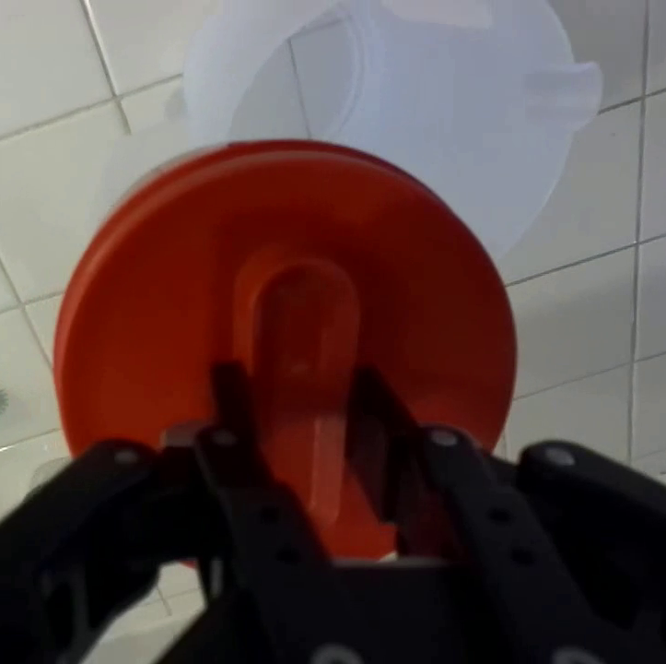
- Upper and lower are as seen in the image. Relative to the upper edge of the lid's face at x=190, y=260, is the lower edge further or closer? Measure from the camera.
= further
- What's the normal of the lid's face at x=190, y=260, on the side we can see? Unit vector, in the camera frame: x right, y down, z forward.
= x=0.26, y=0.35, z=-0.90
